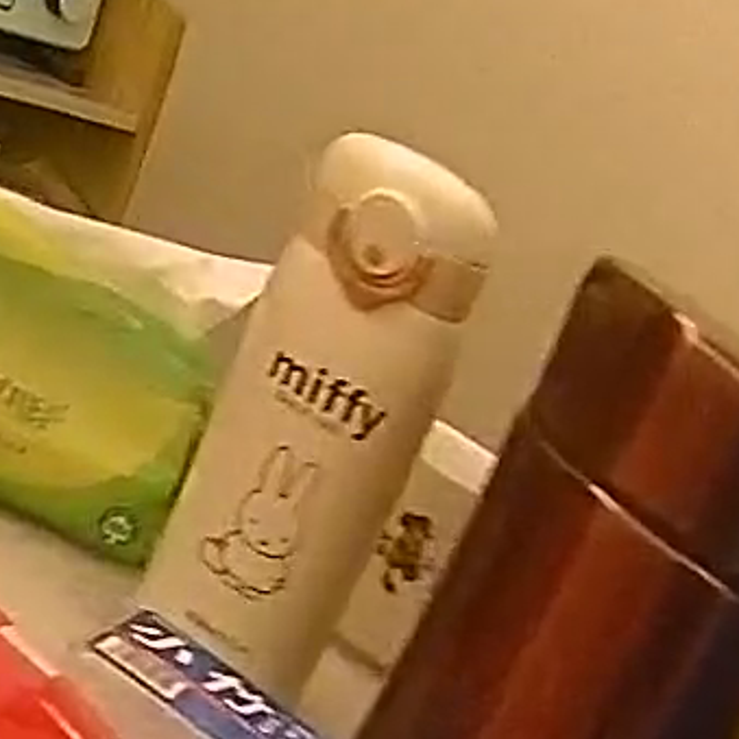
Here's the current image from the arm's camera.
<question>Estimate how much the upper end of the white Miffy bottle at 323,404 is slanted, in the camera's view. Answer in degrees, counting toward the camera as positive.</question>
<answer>14</answer>
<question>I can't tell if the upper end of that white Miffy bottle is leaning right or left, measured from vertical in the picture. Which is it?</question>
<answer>right</answer>
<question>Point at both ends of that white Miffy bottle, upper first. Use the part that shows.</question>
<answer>429,159 and 201,645</answer>
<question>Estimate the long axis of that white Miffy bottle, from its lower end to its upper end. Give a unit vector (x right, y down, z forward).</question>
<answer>(0.47, -0.86, -0.21)</answer>
